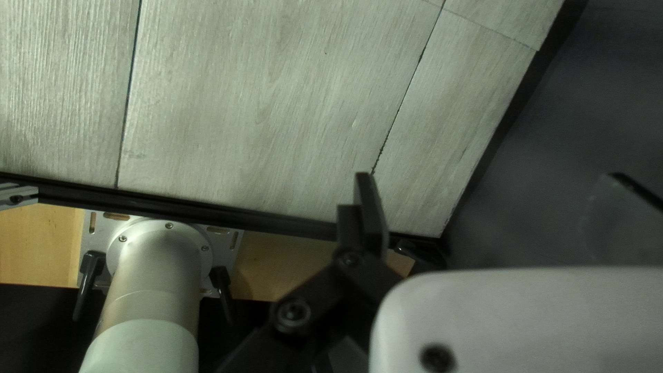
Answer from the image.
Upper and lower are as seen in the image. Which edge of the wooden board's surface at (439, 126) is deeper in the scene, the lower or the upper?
lower
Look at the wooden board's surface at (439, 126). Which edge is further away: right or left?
right
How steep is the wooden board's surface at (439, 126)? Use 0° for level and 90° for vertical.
0 deg
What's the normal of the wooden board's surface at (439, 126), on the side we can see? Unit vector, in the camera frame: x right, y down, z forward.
[0.26, 0.47, -0.84]
